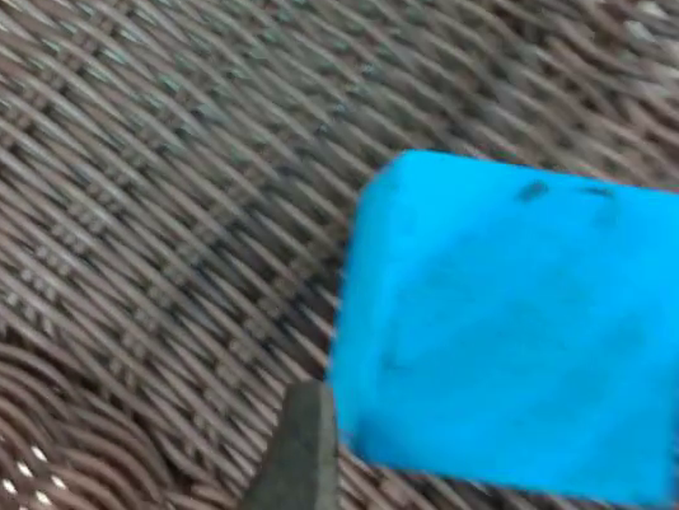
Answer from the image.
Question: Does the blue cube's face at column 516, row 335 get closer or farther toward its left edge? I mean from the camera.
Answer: Closer

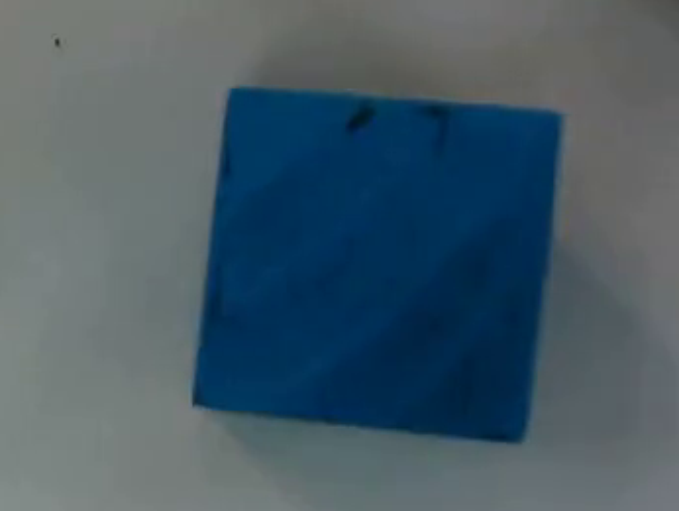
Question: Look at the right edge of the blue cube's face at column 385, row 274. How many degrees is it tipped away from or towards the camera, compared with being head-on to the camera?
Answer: 7° away

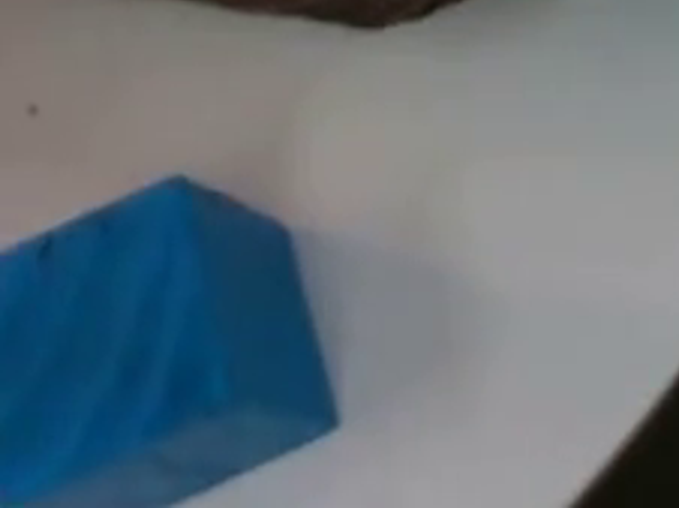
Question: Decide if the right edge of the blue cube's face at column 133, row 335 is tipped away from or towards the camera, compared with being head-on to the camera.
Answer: Towards

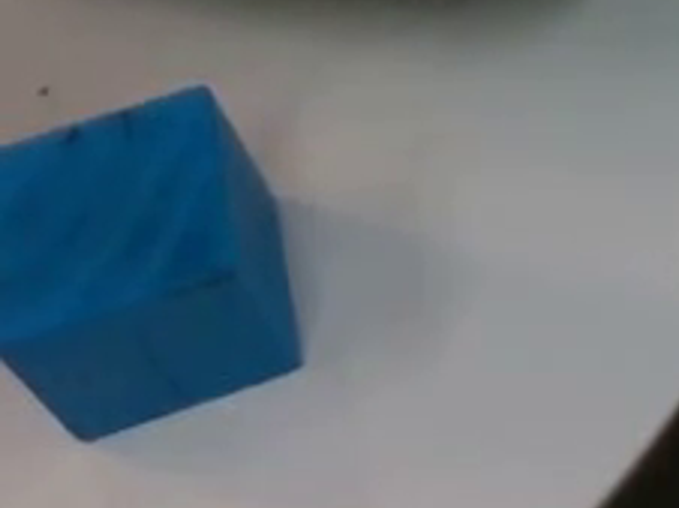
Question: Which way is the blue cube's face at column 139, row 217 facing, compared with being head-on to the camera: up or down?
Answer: Up

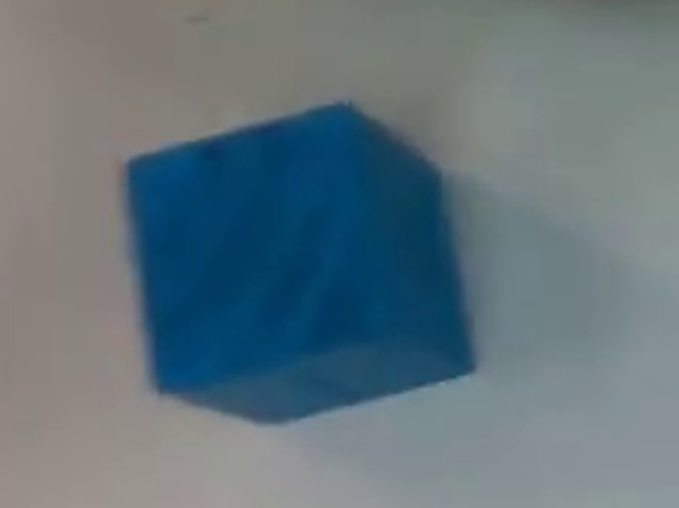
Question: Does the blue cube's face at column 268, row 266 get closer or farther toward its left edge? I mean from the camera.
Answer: Farther

